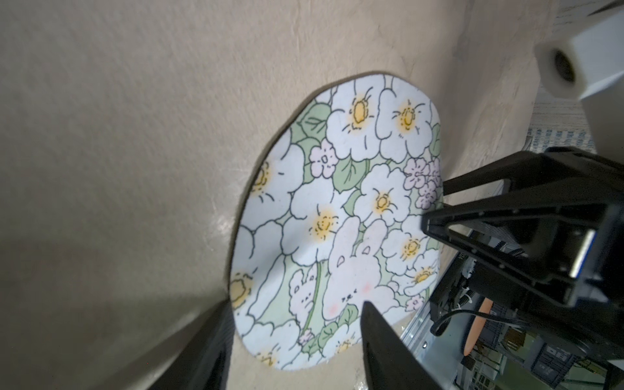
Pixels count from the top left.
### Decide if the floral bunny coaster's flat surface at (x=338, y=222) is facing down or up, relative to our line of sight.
Down

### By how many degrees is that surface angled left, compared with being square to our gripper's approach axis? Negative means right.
-34

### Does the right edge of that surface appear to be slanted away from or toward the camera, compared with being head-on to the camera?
Away from the camera

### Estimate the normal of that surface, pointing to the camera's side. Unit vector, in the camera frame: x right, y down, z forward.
x=0.58, y=0.27, z=-0.77

